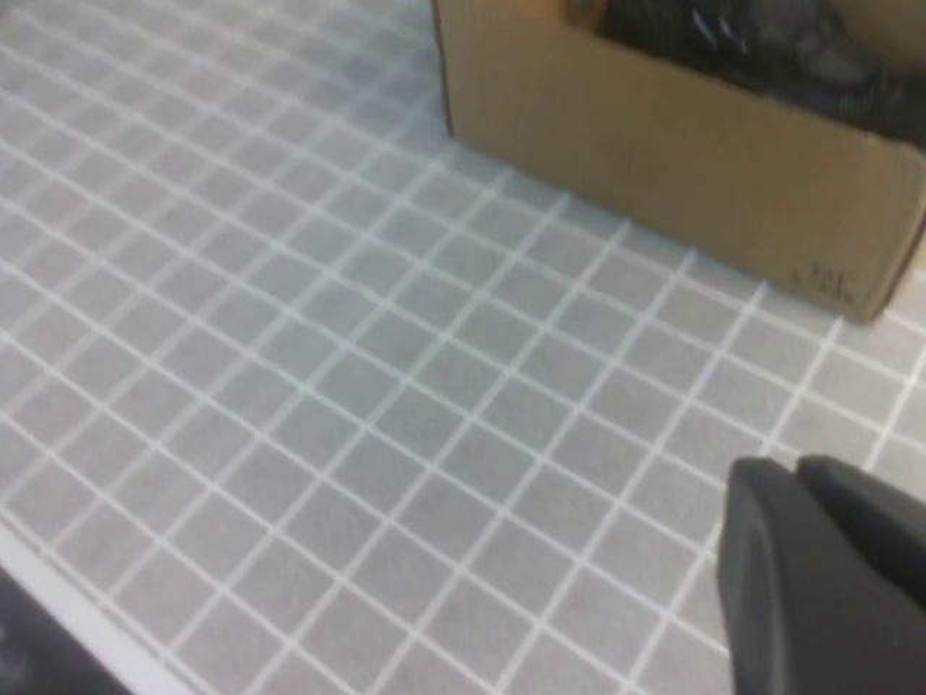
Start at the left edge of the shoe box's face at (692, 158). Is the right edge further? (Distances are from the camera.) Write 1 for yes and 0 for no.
0
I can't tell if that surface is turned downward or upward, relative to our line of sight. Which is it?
Downward
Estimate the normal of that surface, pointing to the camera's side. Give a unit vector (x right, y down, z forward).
(-0.60, 0.67, -0.43)
